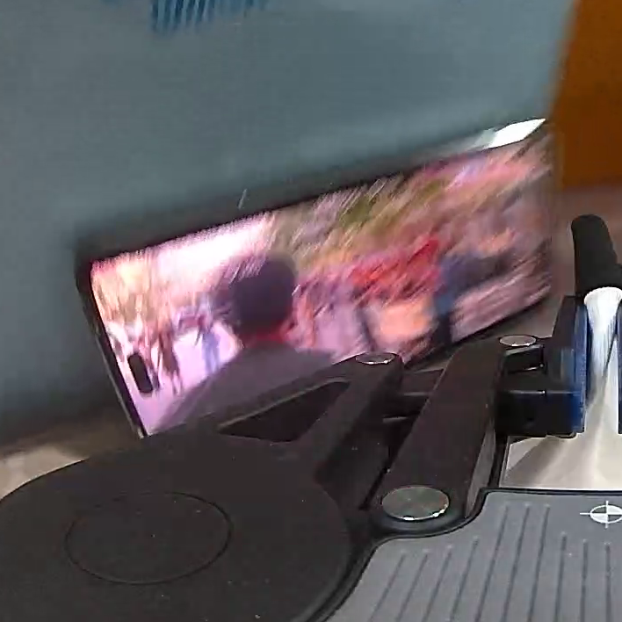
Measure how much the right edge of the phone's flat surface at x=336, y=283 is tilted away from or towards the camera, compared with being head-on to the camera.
away by 25°
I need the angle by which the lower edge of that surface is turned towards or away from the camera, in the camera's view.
away by 19°
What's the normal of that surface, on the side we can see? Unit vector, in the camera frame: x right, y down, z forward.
x=0.37, y=0.34, z=-0.86
